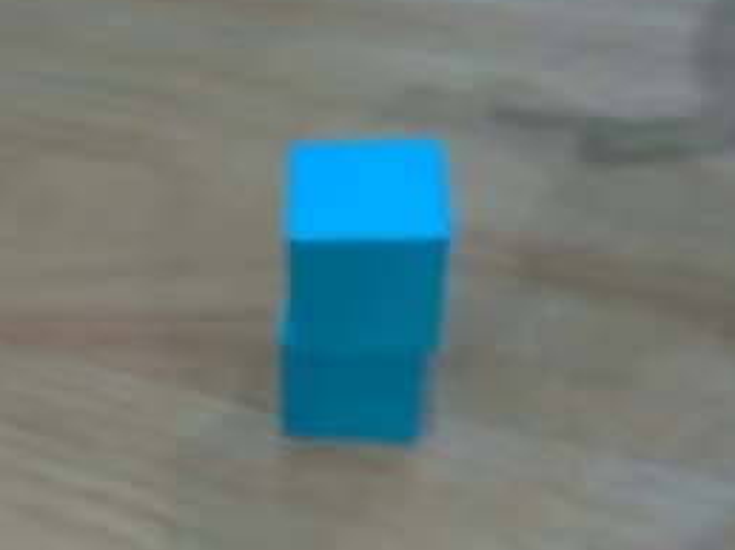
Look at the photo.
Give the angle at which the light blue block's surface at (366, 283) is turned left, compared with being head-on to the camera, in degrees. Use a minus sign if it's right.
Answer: 0
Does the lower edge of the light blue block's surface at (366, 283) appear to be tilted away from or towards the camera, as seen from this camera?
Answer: Away from the camera
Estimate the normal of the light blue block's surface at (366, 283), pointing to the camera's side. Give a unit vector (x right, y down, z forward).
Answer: (0.00, 0.69, -0.72)
